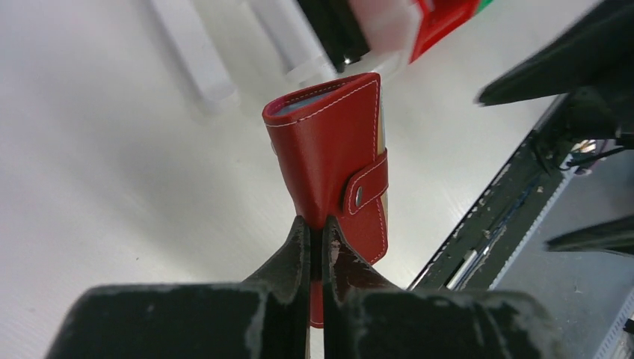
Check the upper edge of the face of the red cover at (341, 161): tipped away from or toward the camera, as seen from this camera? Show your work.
Normal (right, down, forward): x=0.76, y=0.23, z=-0.60
Result: Toward

